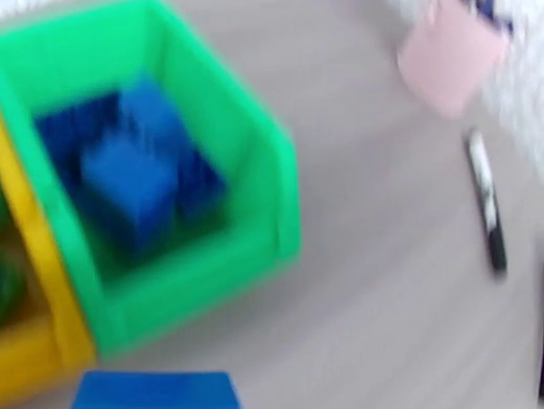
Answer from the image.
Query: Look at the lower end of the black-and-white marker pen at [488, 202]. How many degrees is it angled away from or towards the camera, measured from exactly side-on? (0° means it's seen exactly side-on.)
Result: towards the camera by 32 degrees
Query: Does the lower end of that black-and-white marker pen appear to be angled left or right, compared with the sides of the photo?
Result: right
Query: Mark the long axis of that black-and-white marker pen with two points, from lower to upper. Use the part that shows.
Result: [499, 275] and [471, 130]
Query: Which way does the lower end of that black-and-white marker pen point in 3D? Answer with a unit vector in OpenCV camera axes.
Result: x=-0.09, y=0.84, z=-0.53
